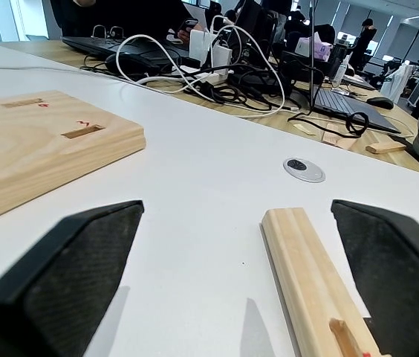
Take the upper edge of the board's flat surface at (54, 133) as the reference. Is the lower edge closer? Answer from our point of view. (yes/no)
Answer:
Yes
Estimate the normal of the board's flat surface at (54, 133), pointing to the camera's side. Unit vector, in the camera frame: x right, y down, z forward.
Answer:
[0.15, -0.81, -0.57]
